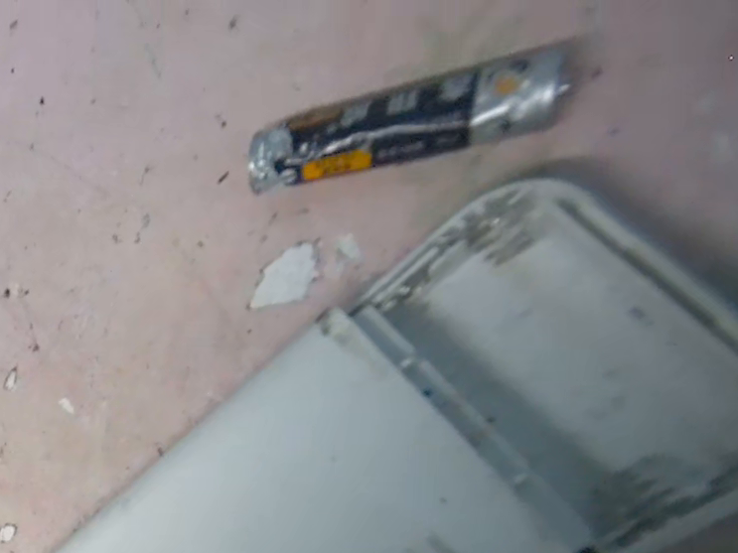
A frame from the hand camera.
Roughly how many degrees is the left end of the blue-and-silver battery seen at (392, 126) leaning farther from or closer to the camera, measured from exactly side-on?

Farther by 4 degrees

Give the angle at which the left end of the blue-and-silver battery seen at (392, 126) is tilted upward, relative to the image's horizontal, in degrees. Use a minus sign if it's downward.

-14

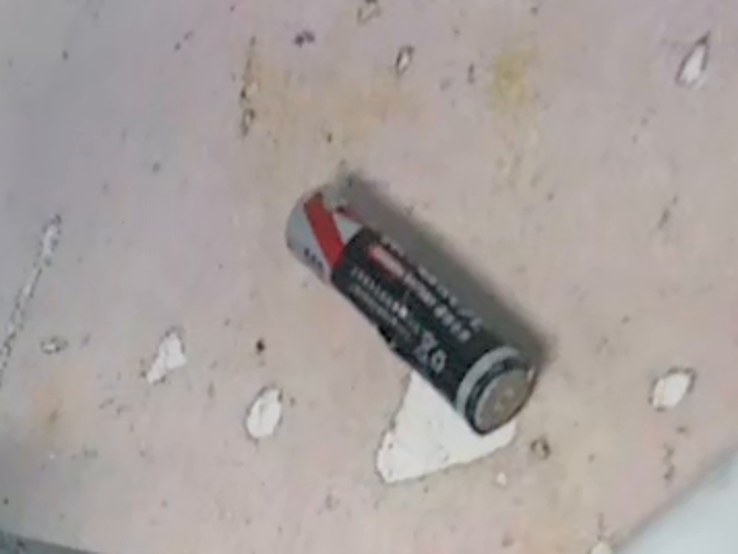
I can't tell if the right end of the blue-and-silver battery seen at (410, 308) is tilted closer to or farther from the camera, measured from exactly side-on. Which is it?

Closer

